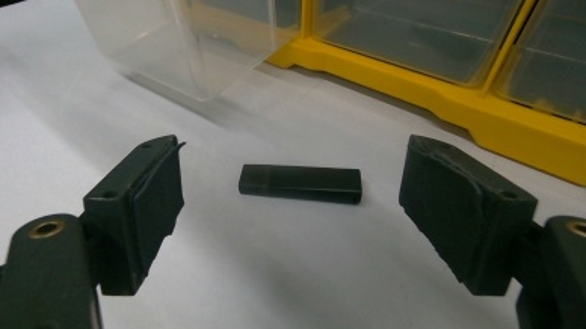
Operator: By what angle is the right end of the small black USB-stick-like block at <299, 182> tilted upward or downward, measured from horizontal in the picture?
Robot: 5° down.
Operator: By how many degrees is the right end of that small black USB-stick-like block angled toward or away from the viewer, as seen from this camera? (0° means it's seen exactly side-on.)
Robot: 5° toward.
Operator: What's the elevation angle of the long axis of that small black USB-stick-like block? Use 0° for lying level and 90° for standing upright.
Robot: 3°.
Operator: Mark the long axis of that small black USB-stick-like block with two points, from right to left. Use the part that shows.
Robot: <362, 188> and <239, 177>
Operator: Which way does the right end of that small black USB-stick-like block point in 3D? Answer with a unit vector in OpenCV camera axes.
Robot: [0.99, 0.08, -0.11]
